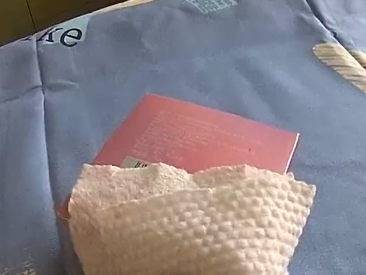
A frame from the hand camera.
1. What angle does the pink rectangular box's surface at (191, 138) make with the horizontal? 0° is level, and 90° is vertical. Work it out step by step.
Normal (right, down, forward): [-0.05, -0.78, -0.63]
Up: [-0.05, -0.70, -0.72]
Result: 7 deg.
